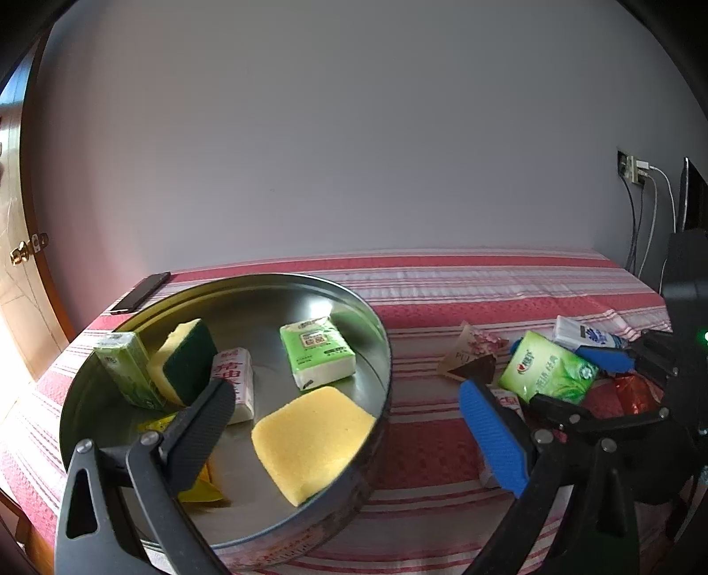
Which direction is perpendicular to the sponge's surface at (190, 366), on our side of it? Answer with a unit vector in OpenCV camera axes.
[0.97, -0.07, -0.24]

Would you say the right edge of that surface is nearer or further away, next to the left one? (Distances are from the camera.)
further away

